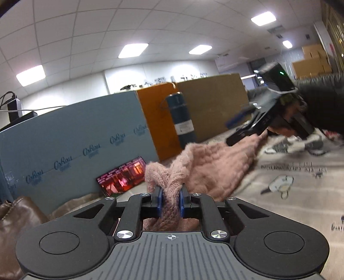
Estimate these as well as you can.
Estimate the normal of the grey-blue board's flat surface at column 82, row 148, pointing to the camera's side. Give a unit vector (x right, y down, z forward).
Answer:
(0.69, -0.13, -0.71)
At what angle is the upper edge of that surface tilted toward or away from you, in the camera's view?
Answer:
6 deg away from me.
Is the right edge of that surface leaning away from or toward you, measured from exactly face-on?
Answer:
Away from me.
